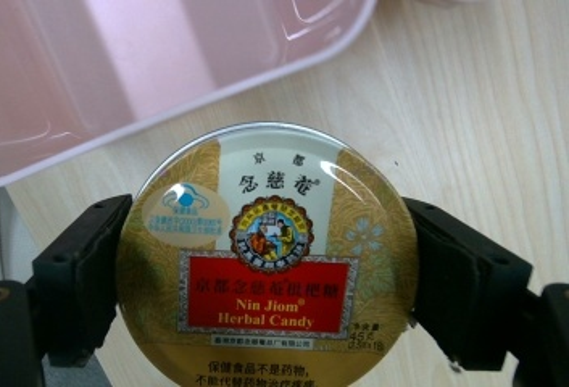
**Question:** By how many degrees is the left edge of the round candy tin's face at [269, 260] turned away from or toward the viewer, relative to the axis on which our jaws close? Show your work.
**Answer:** Normal (right, down, forward): [0.14, 0.20, -0.97]
Line between the fingertips: [0.99, 0.01, 0.17]
Result: away by 1 degree

